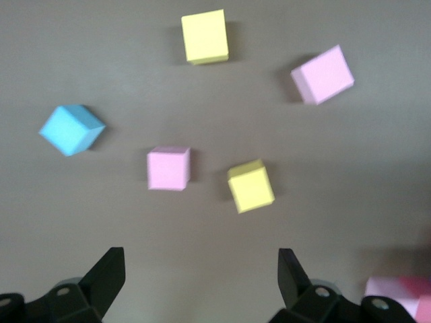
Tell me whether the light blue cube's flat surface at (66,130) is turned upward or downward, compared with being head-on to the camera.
downward
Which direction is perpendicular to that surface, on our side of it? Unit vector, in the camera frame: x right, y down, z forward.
x=-0.04, y=0.26, z=-0.96
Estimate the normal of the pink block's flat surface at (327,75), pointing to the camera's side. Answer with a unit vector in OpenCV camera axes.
x=-0.05, y=0.25, z=-0.97
